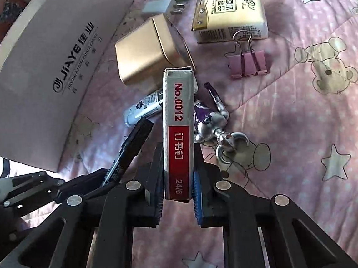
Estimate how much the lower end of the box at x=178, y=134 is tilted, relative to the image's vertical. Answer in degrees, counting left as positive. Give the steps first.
Ends: lower x=177, y=200; upper x=179, y=67
Result: 1
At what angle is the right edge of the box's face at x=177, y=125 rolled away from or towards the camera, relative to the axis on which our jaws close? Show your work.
Normal (right, down, forward): (0.00, 0.16, -0.99)
Line between the fingertips: (1.00, 0.00, 0.01)
Result: 1° towards the camera
